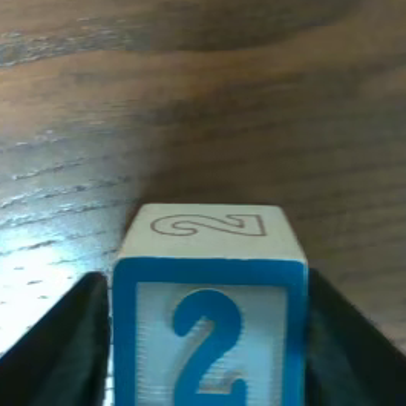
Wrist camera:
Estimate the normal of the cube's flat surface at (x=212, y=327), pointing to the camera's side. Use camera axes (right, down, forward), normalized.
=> (0.00, 0.14, -0.99)
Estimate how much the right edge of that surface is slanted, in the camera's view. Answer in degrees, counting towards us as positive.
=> -1
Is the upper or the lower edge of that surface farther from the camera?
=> lower
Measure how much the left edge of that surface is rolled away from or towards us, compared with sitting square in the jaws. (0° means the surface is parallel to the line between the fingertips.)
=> 1° away
